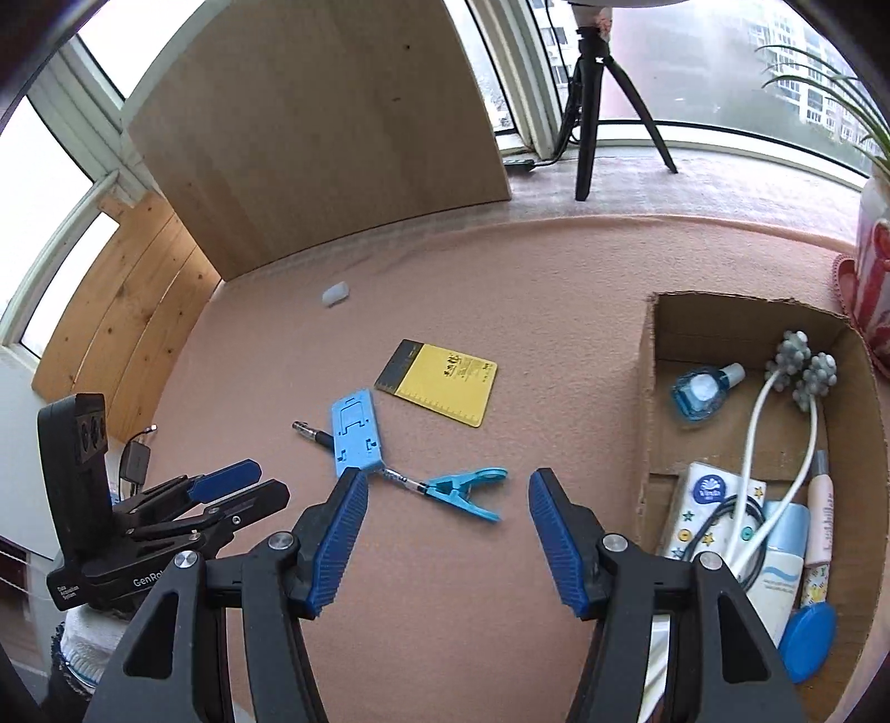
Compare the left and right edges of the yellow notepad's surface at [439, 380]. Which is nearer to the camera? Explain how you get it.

Normal (right, down, forward): x=-0.35, y=-0.50, z=-0.79
Result: Right

